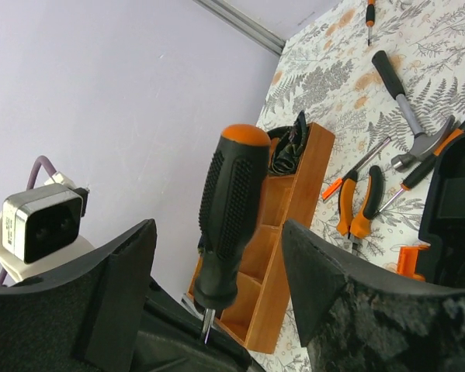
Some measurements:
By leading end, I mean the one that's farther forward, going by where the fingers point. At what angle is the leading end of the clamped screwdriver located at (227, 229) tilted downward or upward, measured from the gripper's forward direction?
up by 62 degrees
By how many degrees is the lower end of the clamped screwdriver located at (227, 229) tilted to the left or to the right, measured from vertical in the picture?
left by 12 degrees
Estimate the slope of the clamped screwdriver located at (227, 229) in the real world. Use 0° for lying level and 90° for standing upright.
19 degrees
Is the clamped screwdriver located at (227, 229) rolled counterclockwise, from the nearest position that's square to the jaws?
no
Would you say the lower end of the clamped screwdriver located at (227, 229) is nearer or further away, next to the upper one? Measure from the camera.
further away
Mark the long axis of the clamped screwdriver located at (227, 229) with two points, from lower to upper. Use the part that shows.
(204, 342) and (249, 125)
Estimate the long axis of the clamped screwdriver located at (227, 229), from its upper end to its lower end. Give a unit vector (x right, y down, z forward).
(-0.18, 0.92, 0.36)
